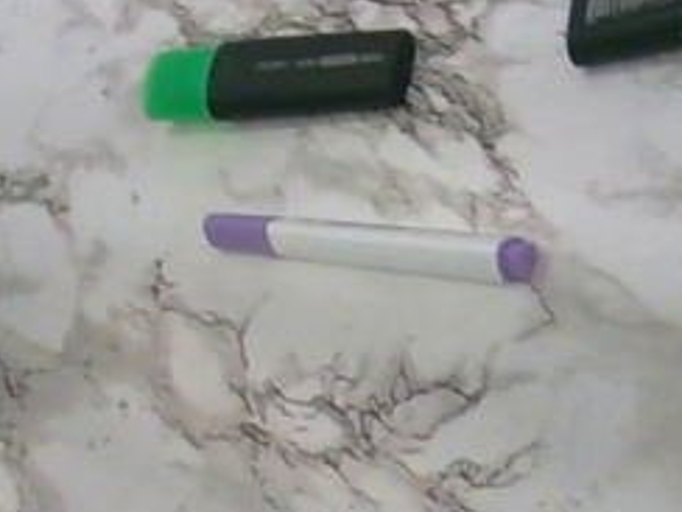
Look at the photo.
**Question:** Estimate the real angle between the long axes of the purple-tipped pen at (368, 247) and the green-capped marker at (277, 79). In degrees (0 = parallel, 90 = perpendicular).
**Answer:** 6 deg

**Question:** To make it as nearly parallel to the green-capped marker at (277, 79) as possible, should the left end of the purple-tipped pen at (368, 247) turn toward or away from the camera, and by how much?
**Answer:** turn it 5 deg toward the camera

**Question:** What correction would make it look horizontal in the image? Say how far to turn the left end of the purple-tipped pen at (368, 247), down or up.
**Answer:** turn it 6 deg down

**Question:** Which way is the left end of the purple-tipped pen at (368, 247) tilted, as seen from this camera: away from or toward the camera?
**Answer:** away from the camera

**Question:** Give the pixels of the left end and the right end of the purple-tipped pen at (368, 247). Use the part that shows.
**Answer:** (201, 231) and (538, 264)

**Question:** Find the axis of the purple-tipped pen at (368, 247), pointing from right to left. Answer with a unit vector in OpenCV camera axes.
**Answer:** [-0.80, -0.09, 0.60]

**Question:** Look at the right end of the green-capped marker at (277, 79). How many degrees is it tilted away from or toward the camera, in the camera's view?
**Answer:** 35 deg toward the camera

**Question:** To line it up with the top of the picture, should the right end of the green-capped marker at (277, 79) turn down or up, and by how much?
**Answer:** turn it 6 deg down

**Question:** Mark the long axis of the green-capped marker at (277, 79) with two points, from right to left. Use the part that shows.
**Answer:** (415, 66) and (142, 93)

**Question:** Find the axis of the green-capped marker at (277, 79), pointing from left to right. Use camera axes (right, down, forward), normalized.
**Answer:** [0.85, 0.02, -0.53]

